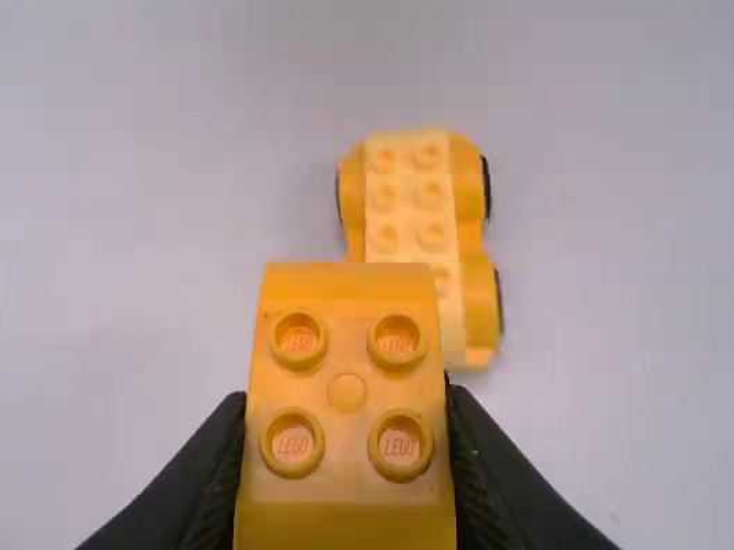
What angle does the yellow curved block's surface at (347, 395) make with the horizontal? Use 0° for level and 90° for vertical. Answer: 11 deg.
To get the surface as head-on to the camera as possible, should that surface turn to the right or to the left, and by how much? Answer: 0 deg.
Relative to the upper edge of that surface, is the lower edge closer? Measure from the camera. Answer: Yep.
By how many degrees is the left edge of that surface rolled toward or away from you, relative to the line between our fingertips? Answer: 0 deg.
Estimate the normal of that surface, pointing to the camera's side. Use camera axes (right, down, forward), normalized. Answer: x=0.03, y=-0.43, z=-0.90
